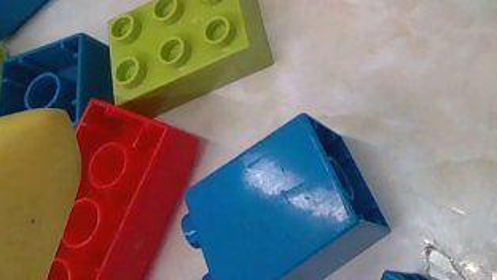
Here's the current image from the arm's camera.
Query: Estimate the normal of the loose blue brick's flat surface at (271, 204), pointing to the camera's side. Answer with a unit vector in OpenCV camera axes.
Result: [-0.44, -0.20, -0.88]
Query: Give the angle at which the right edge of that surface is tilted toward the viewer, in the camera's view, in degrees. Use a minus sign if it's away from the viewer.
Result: 24
